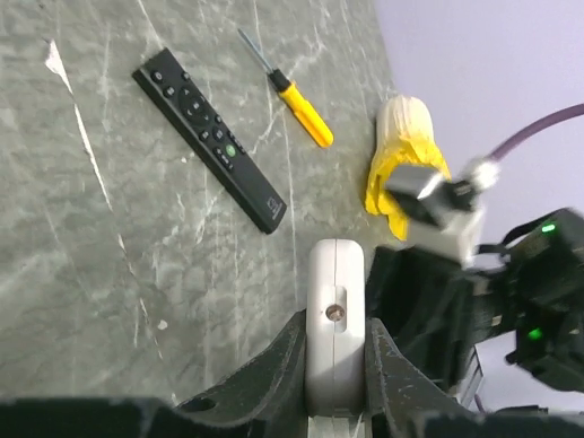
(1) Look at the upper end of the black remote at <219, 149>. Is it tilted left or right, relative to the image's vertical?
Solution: Left.
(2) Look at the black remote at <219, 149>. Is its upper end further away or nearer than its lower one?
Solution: Nearer.
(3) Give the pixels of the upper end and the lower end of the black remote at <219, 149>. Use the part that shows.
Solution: <148, 60> and <279, 226>
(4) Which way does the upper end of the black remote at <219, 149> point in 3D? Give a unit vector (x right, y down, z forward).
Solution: x=-0.55, y=-0.72, z=-0.43
